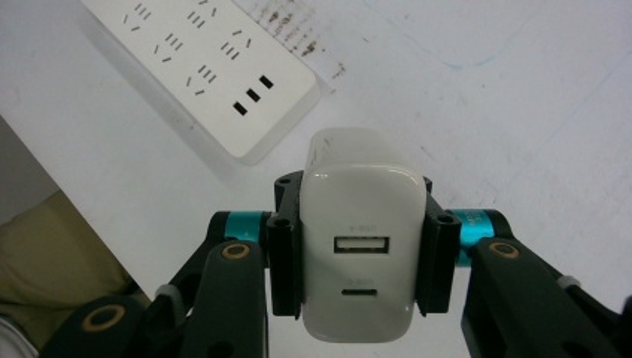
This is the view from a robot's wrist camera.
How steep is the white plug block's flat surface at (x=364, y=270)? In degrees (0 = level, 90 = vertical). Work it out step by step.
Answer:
Normal (right, down, forward): (-0.02, 0.30, -0.95)
Up: (-0.12, -0.15, -0.98)
Result: 27 degrees
